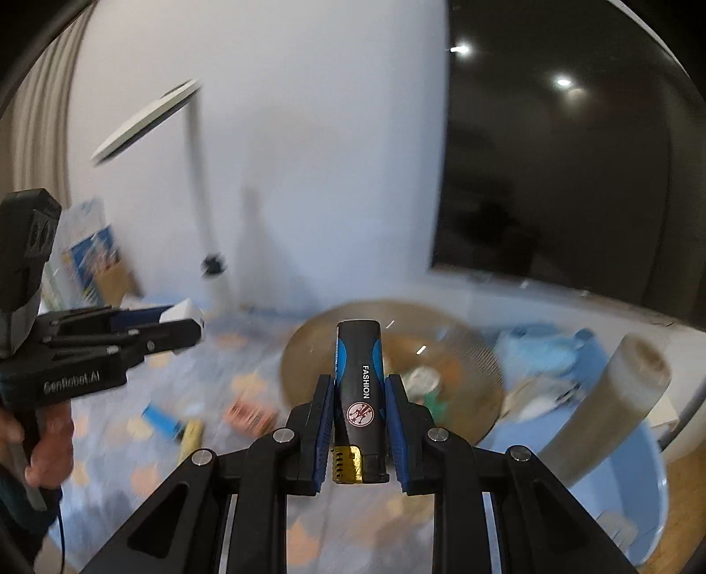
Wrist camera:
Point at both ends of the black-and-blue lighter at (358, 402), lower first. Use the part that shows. (359, 484) and (357, 319)
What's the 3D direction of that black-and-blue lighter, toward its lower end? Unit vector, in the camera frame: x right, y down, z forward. [0.00, 0.75, -0.66]
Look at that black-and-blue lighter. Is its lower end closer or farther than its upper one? closer
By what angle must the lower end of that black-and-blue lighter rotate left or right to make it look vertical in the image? turn it 1 deg left
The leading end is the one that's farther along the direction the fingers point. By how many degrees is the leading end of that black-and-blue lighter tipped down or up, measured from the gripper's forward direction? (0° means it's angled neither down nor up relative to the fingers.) 39 deg up
